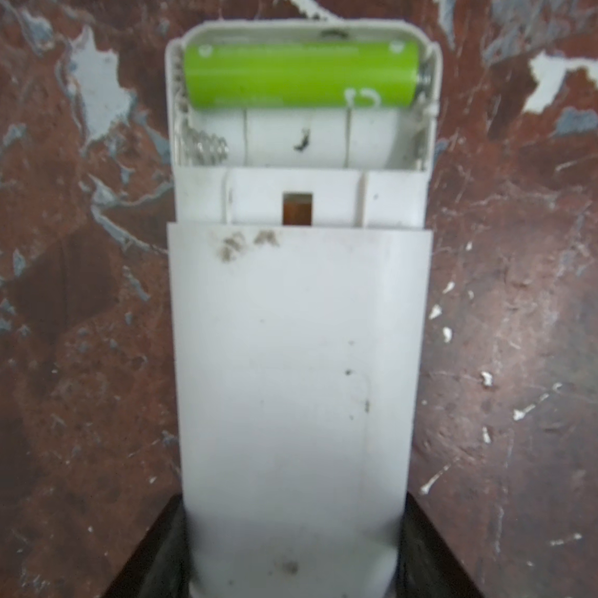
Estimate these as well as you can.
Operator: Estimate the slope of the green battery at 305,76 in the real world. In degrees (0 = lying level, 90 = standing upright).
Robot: 0 deg
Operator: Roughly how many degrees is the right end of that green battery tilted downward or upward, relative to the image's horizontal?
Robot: Down by 1 deg
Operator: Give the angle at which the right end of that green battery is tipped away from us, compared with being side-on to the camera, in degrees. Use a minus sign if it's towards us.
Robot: -6
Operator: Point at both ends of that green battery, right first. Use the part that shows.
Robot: 428,78 and 184,73
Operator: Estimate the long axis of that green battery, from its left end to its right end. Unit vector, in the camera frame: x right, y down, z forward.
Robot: x=0.99, y=0.07, z=-0.09
